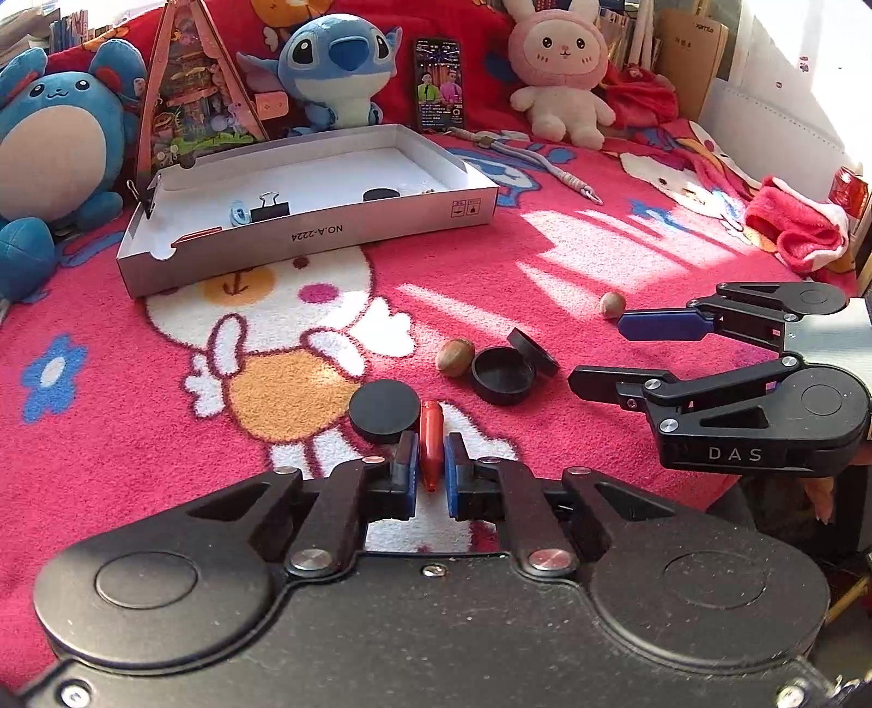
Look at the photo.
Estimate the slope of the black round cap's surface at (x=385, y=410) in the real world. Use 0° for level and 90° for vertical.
4 deg
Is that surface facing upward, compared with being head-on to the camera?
yes
